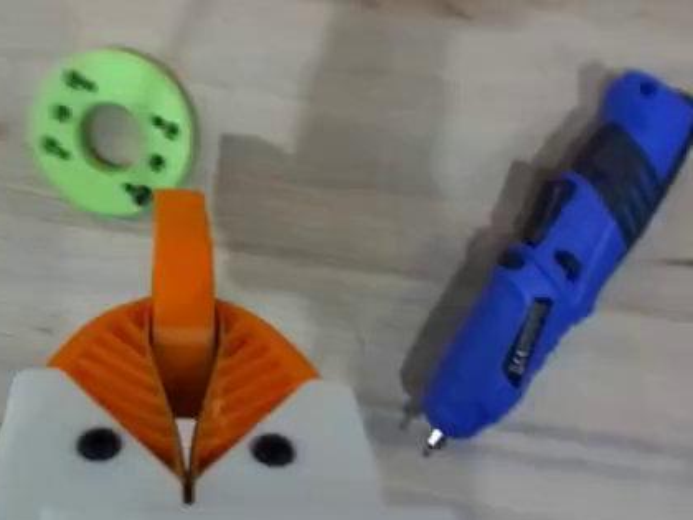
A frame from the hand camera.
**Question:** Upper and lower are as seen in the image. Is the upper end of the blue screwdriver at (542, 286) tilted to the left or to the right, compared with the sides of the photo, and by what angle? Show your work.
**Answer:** Ends: upper (679, 83); lower (428, 455)
Result: right by 34 deg

